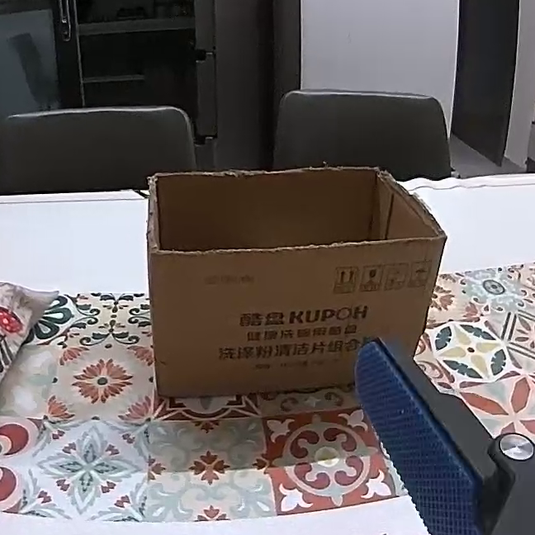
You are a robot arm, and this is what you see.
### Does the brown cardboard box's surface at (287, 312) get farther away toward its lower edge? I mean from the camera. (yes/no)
yes

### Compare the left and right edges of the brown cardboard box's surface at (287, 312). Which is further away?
right

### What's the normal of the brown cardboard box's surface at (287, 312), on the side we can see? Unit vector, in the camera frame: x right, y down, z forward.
[0.16, 0.55, -0.82]

